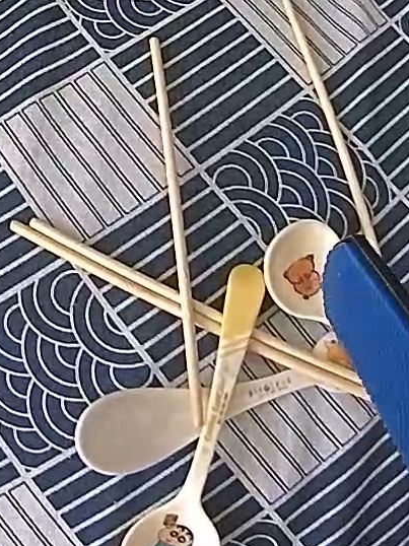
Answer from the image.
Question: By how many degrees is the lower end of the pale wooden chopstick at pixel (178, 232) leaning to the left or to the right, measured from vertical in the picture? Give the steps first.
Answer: Ends: lower (197, 427); upper (153, 36)
Result: right by 6°

